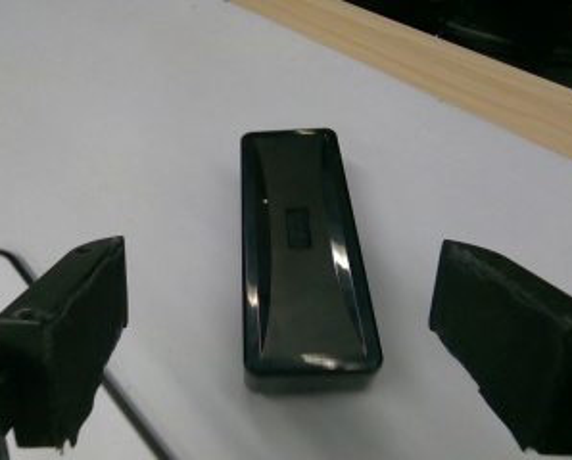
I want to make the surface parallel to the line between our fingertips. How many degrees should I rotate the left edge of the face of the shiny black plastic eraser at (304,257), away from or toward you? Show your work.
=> Normal (right, down, forward): x=0.03, y=-0.55, z=-0.83
Line between the fingertips: x=0.99, y=0.01, z=0.12
Result: Turn it toward me by 4 deg
